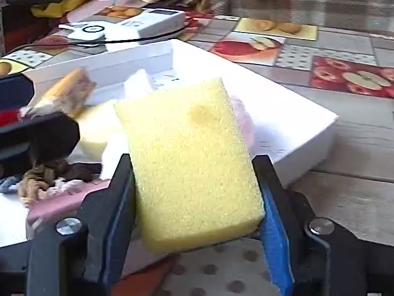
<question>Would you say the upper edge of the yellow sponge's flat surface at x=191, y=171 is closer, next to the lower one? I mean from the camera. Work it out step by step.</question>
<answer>Normal (right, down, forward): [-0.15, -0.41, -0.90]
Result: no</answer>
